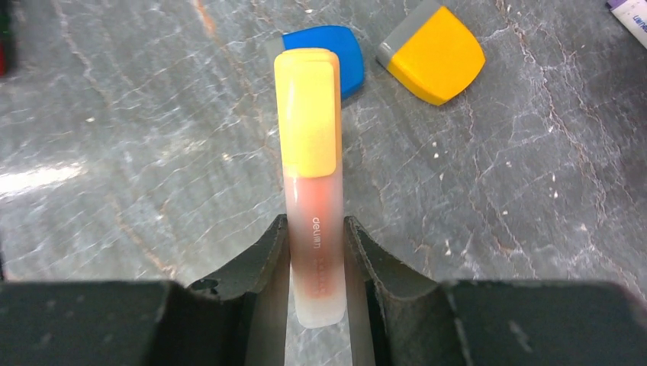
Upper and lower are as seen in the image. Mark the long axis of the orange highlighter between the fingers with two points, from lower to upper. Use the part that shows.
(x=323, y=327) and (x=305, y=48)
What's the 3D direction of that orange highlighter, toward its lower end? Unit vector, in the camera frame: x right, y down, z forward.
(0.05, 0.94, 0.33)
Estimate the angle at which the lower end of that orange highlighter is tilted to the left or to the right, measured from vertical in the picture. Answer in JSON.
{"direction": "right", "degrees": 4}
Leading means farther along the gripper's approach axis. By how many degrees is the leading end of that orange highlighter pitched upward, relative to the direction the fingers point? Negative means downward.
59
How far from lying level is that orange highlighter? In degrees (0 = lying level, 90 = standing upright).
20 degrees
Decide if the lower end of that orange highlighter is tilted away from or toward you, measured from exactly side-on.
away
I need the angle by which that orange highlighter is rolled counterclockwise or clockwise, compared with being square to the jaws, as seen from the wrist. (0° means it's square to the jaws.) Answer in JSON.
{"direction": "CCW", "degrees": 3}
